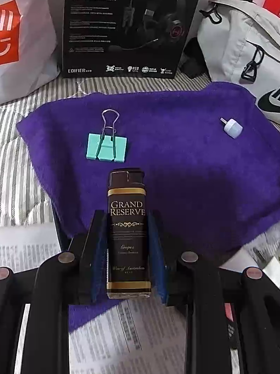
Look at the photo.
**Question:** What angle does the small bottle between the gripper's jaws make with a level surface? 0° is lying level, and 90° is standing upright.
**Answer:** 7°.

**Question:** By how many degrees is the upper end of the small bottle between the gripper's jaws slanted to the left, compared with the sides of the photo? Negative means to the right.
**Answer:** 0

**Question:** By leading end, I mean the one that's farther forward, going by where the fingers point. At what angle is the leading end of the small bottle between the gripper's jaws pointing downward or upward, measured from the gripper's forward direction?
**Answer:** 44° upward.

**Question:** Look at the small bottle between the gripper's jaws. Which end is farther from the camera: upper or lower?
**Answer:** The upper end.

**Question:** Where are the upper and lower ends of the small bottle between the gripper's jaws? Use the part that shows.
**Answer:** [127, 168] and [127, 298]

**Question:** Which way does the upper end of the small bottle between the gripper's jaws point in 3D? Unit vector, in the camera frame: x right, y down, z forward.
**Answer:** x=-0.03, y=-0.91, z=0.41

